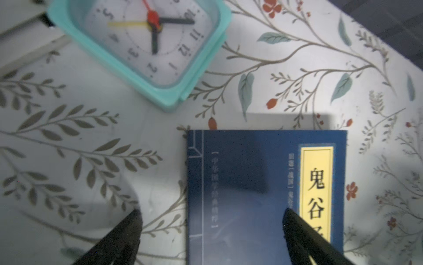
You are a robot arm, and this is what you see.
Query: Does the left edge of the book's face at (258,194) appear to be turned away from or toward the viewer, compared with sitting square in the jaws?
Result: Toward the viewer
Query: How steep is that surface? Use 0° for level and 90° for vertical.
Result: 2°
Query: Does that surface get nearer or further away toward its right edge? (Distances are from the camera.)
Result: Further away
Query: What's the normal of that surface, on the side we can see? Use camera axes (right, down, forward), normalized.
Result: x=0.21, y=0.06, z=-0.98
